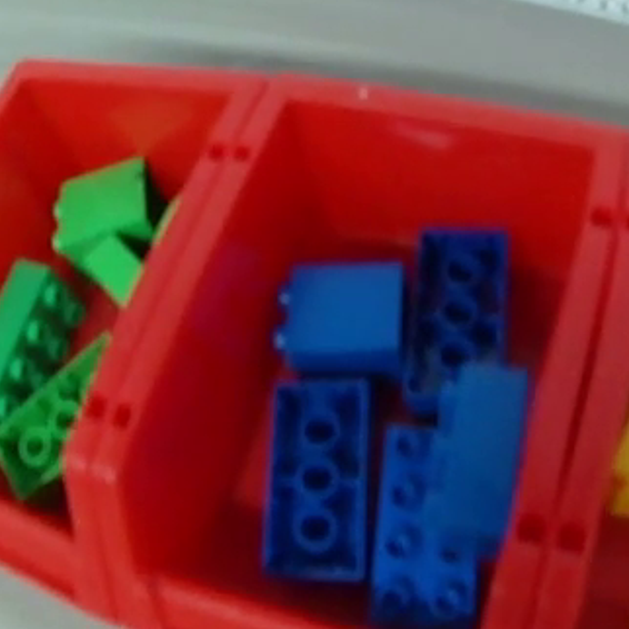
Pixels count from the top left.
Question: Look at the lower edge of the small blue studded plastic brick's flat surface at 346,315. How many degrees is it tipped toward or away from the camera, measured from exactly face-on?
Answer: 28 degrees toward

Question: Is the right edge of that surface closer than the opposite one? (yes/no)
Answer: yes

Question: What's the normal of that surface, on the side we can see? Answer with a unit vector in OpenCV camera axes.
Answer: [-0.18, -0.46, -0.87]

